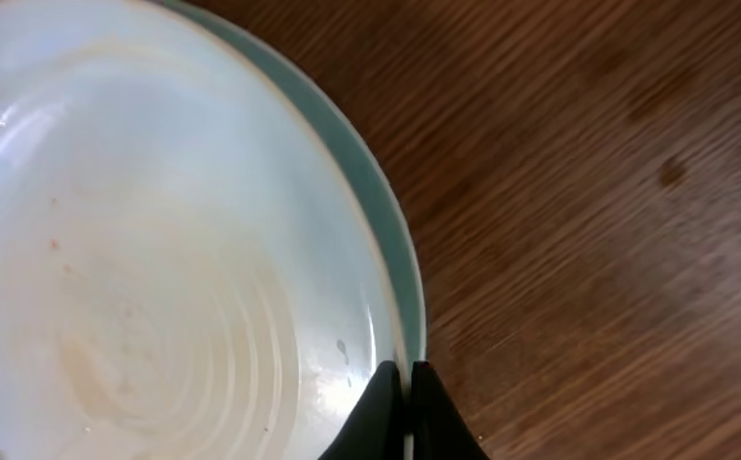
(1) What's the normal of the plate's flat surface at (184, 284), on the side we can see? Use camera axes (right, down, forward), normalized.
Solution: (-0.21, 0.18, -0.96)
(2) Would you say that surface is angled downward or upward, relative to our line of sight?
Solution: Down
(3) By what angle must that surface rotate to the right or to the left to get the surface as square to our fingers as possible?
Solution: Turn it right by 7 degrees
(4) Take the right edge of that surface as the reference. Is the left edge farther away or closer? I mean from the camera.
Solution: Farther away
